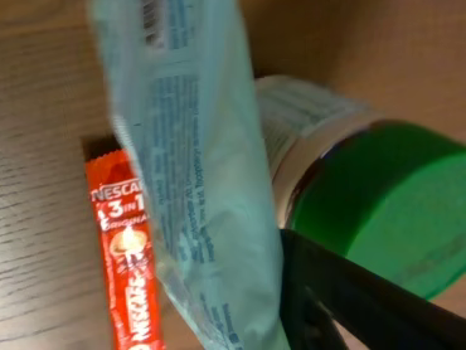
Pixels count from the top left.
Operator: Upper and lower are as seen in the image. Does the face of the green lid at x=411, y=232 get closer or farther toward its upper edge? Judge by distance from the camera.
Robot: Closer.
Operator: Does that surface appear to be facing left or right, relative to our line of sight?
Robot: Right.
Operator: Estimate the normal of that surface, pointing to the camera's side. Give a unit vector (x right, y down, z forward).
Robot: x=0.56, y=0.44, z=-0.70
